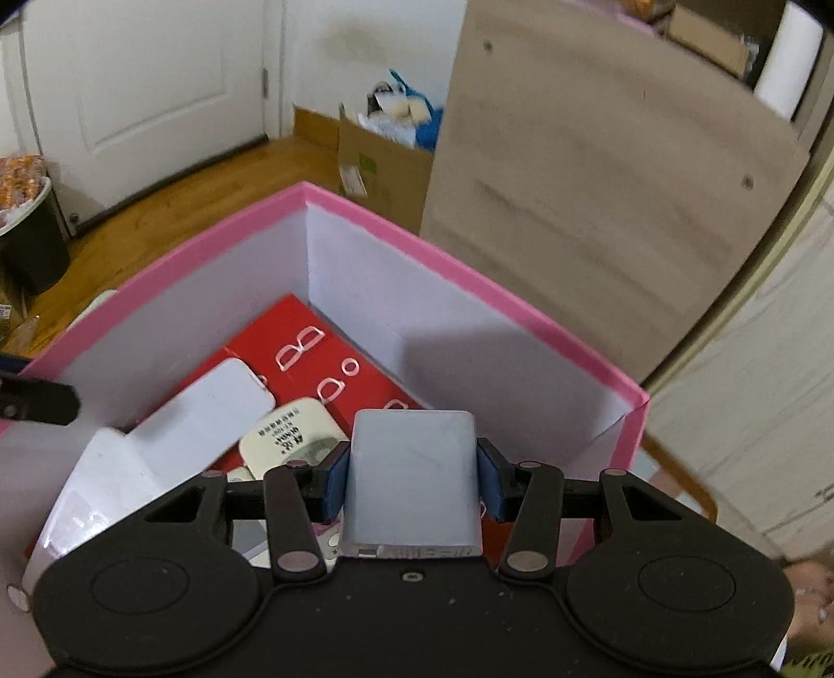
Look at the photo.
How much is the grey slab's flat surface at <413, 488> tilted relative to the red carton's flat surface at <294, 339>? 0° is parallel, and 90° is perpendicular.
23 degrees.
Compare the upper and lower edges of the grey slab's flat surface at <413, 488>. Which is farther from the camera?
The upper edge.
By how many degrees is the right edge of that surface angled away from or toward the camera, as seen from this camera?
1 degree away from the camera.
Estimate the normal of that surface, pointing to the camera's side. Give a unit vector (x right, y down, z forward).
[0.03, -0.72, -0.69]
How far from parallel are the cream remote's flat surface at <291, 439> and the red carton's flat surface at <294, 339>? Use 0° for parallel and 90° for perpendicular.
9 degrees.
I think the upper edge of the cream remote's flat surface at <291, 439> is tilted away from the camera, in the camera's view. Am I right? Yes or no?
Yes.
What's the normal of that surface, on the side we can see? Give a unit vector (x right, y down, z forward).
[0.18, -0.56, -0.81]
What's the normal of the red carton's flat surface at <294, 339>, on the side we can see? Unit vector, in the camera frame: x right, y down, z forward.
[0.28, -0.45, -0.85]
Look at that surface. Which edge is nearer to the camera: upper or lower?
The lower edge.
